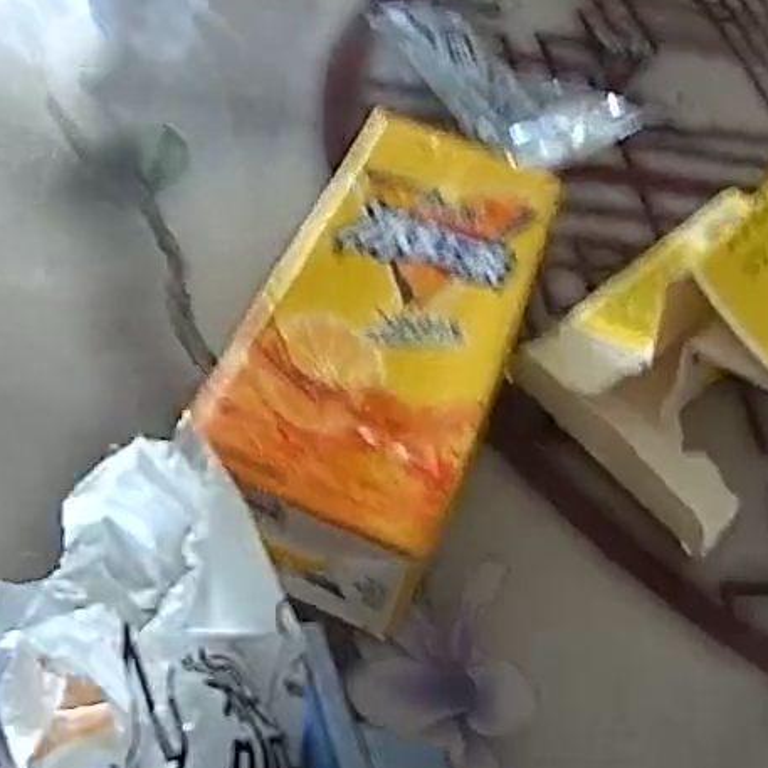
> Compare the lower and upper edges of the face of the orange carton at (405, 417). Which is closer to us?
the lower edge
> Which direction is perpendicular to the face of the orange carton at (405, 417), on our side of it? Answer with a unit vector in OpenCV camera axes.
(0.22, -0.61, -0.76)
